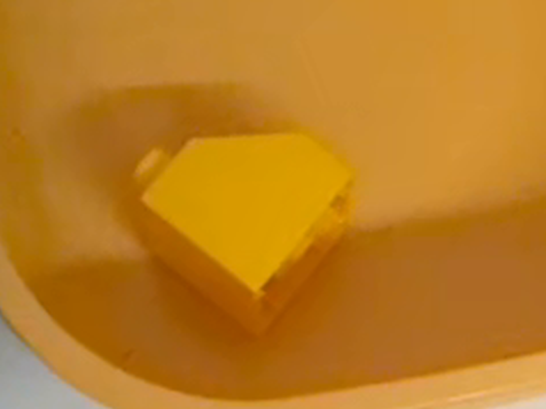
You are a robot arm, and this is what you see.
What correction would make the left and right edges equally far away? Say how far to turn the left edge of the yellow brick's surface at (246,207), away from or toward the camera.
turn it away from the camera by 2 degrees

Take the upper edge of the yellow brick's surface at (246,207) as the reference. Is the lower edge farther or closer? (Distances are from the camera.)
closer

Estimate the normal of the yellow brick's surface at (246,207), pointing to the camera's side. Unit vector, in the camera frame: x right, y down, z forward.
(0.05, -0.33, -0.94)

